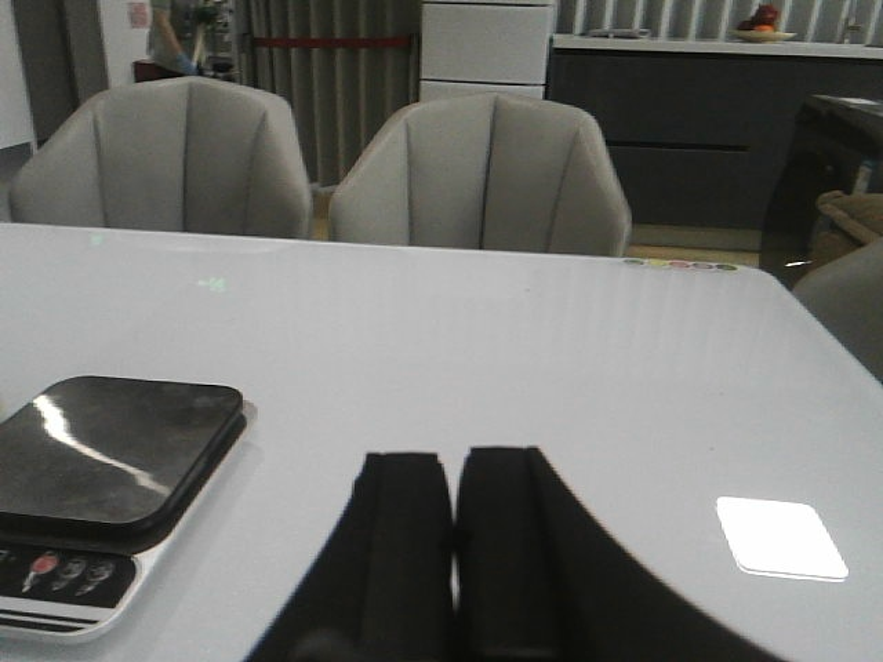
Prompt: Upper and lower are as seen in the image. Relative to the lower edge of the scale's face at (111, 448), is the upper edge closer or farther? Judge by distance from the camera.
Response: farther

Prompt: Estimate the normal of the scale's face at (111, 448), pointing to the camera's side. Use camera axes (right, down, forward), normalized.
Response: [0.03, -0.90, -0.43]

